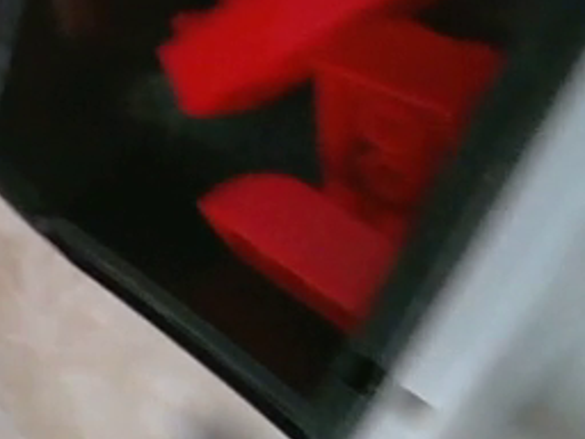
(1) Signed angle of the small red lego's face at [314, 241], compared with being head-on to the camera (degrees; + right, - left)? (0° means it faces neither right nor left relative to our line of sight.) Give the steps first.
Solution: Normal (right, down, forward): [-0.31, -0.22, -0.92]
Result: -17
